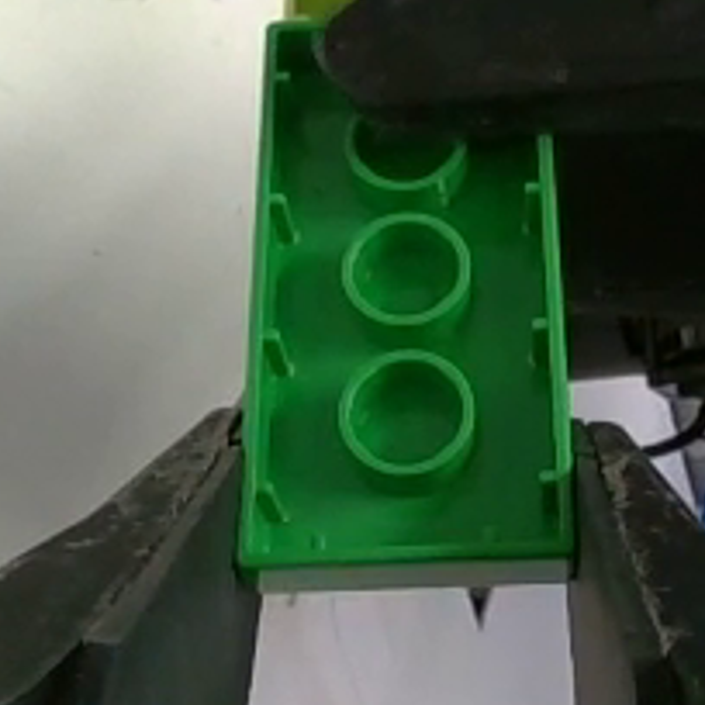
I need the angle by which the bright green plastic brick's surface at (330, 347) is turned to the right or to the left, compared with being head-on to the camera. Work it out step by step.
Normal (right, down, forward): [-0.09, -0.44, -0.90]
Result: 6 deg to the left

